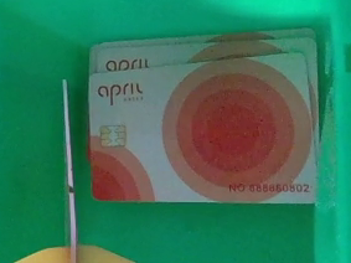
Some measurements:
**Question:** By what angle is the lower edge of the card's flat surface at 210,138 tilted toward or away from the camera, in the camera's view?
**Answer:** 0°

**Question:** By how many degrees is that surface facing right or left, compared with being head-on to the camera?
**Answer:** 9° left

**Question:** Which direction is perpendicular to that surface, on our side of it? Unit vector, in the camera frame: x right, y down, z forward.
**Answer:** x=-0.22, y=-0.02, z=-0.97

